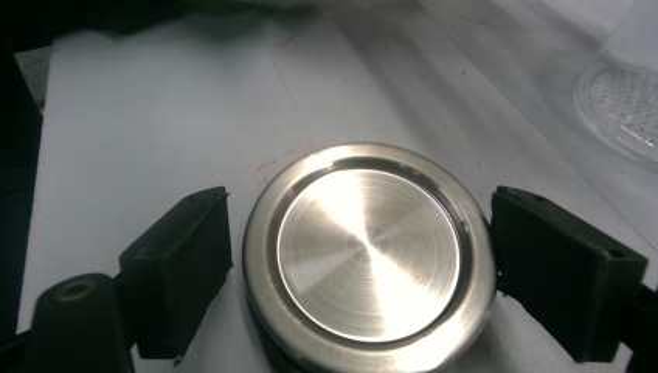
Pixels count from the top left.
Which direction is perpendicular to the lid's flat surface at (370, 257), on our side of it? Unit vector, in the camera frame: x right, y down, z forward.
[-0.01, -0.52, -0.85]
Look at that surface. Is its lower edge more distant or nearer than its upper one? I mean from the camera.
Nearer.
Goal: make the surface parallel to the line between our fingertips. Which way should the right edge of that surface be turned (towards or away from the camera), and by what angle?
Turn it 1 degree away from the camera.
